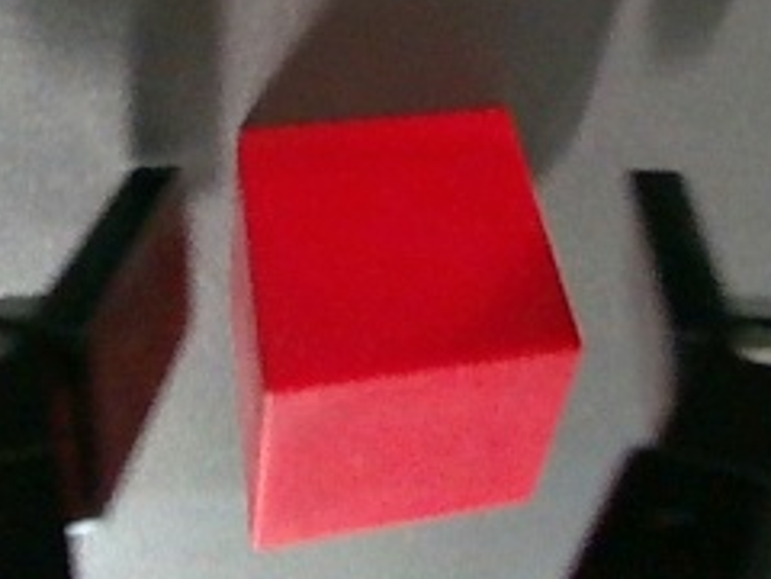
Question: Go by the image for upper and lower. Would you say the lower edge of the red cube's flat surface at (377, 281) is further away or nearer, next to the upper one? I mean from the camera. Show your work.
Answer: Normal (right, down, forward): x=0.07, y=-0.53, z=-0.85
Result: nearer

